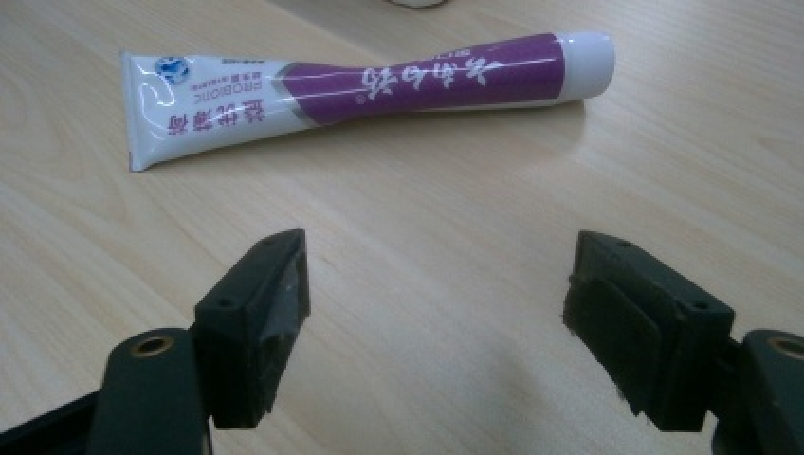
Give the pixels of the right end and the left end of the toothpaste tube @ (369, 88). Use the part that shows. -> (613, 60) and (115, 119)
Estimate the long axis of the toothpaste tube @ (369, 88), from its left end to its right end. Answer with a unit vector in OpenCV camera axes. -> x=0.99, y=-0.13, z=0.04
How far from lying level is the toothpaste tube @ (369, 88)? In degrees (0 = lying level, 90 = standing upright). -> 3°
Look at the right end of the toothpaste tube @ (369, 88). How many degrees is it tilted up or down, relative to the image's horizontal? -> 7° up
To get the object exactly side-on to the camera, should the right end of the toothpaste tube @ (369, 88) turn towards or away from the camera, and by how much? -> 0°
